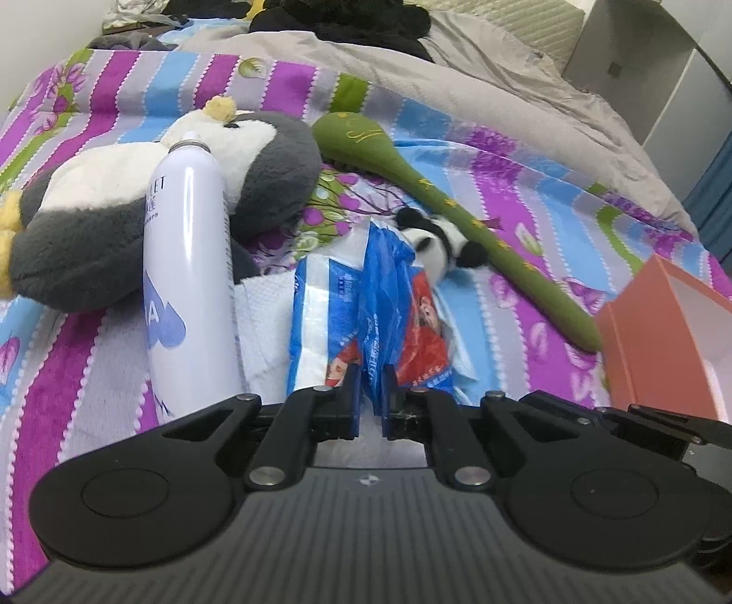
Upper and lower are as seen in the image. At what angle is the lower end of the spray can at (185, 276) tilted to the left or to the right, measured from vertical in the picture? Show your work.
Ends: lower (201, 419); upper (191, 132)
Result: 2° right

